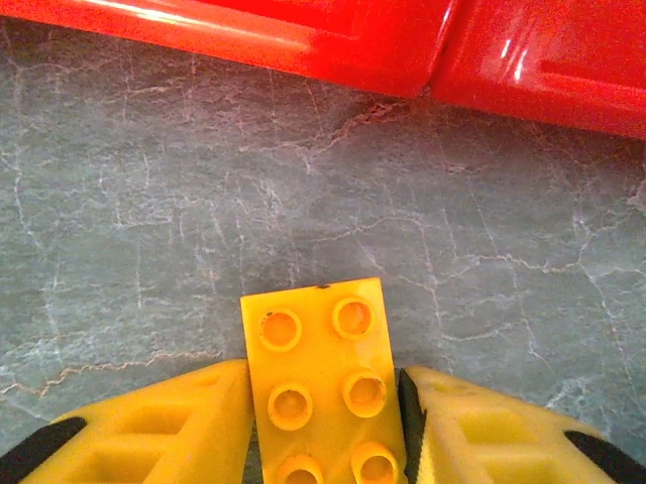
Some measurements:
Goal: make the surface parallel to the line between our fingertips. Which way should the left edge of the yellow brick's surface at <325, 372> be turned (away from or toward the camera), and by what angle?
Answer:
Turn it 2 degrees away from the camera
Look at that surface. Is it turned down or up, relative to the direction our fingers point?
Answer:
Up
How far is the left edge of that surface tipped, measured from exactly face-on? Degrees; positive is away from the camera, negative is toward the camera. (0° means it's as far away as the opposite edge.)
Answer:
-2
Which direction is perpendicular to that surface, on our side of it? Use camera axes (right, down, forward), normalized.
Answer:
(0.03, -0.08, -1.00)
